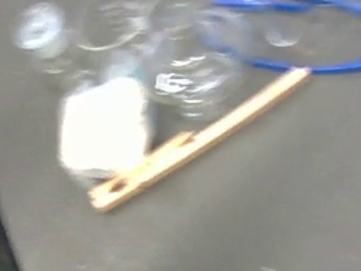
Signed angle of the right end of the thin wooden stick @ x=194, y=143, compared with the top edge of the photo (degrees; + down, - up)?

-31

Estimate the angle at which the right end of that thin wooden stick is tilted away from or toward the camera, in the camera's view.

5 degrees away from the camera

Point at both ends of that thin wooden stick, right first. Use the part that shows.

x=311, y=72 and x=92, y=205

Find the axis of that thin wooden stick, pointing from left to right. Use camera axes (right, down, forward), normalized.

(0.86, -0.51, 0.06)

